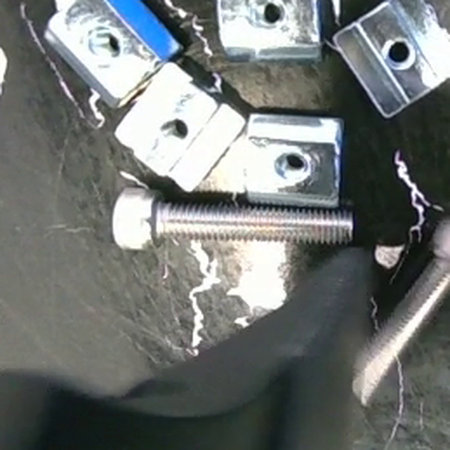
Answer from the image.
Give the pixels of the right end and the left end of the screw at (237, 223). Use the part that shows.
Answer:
(352, 227) and (113, 218)
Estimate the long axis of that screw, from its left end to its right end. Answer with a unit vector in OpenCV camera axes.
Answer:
[0.96, 0.04, -0.29]
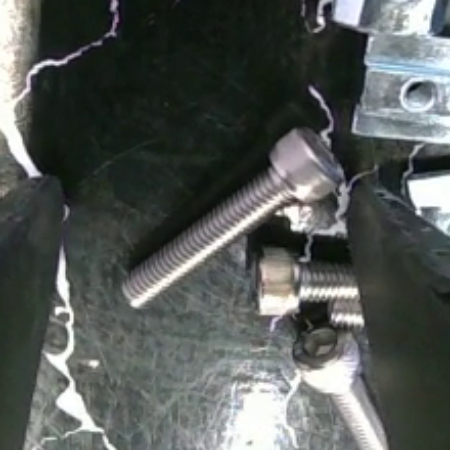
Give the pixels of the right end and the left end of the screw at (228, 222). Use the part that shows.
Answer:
(328, 149) and (125, 297)
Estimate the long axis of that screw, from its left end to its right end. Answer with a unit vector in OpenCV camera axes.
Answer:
[0.73, -0.53, -0.43]
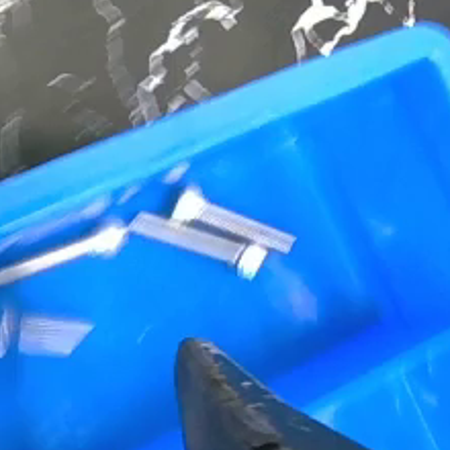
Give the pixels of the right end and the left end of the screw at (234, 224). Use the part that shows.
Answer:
(292, 246) and (176, 201)
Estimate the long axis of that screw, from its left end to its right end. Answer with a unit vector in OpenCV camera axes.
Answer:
[0.85, 0.34, 0.40]
